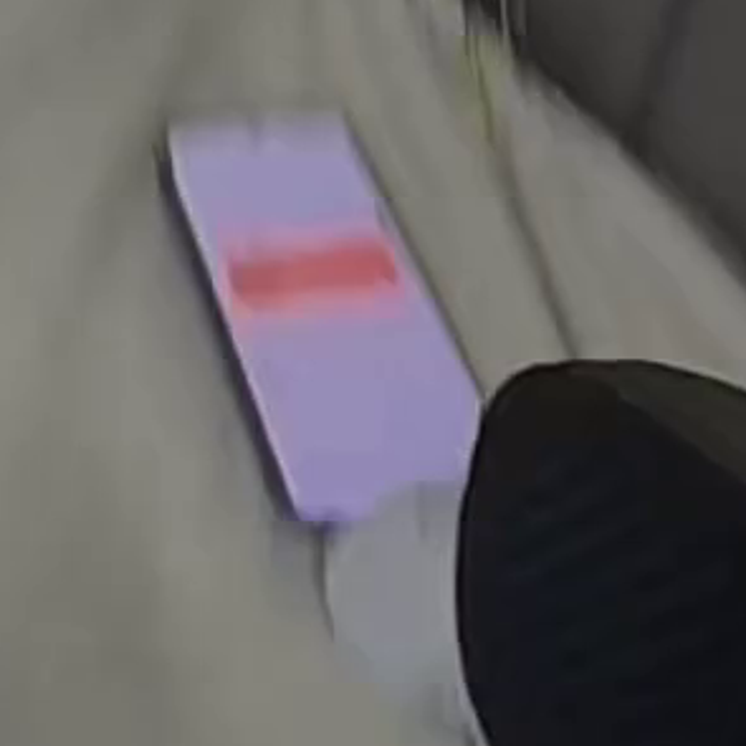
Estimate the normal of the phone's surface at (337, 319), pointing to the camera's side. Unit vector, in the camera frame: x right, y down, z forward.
[0.24, -0.61, -0.76]
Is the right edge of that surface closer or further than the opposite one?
further
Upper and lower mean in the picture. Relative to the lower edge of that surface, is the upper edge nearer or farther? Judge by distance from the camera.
farther
